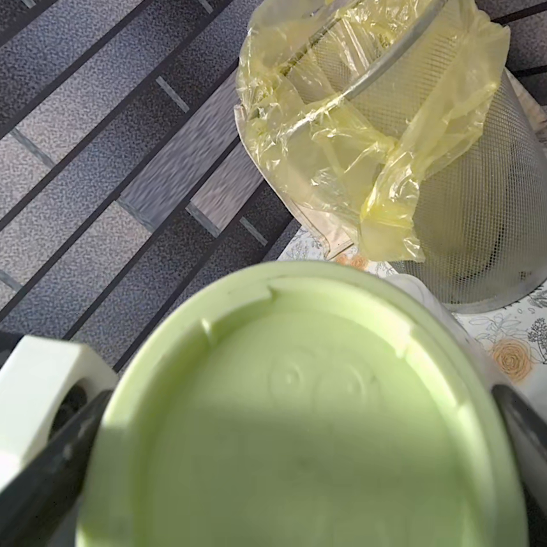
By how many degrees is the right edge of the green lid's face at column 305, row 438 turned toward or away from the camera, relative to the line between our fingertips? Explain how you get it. Normal (right, down, forward): [-0.09, -0.28, -0.96]
Line between the fingertips: [1.00, 0.01, -0.06]
Result: 2 degrees toward
